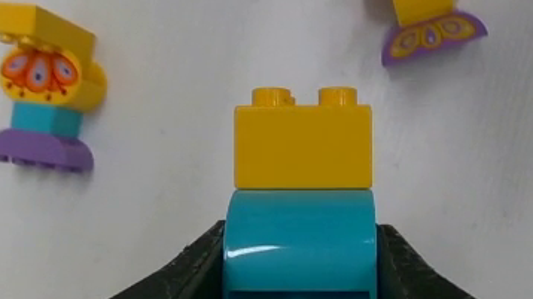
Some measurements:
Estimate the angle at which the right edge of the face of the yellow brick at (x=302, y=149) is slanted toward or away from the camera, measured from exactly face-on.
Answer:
2 deg toward the camera.
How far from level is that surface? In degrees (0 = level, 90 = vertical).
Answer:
12 deg.
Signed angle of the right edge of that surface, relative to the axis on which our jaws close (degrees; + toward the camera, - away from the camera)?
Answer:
-1
